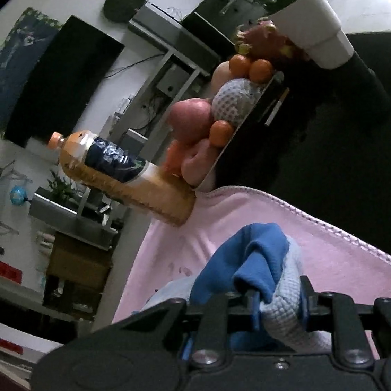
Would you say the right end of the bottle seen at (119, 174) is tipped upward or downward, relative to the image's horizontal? Down
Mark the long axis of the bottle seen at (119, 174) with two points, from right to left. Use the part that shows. (192, 210) and (50, 138)
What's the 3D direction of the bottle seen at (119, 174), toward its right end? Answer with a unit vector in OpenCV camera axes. x=0.83, y=0.42, z=0.38
